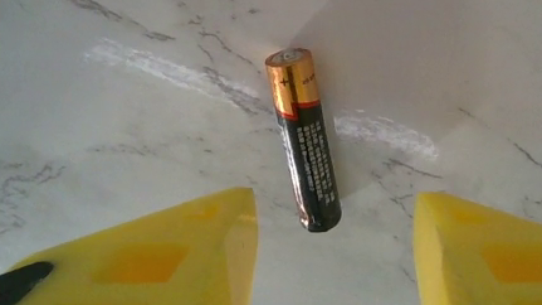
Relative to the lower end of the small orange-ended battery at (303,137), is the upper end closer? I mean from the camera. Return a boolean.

True

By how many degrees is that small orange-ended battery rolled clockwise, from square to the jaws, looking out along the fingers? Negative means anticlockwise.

-10

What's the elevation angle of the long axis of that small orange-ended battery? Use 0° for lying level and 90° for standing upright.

2°.

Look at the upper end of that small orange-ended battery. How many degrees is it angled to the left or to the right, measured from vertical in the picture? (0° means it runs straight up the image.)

Left by 13°.

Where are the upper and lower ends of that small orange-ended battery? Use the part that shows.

(283,49) and (325,231)

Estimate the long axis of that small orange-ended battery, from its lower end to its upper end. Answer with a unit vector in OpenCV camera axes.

x=-0.23, y=-0.84, z=-0.50

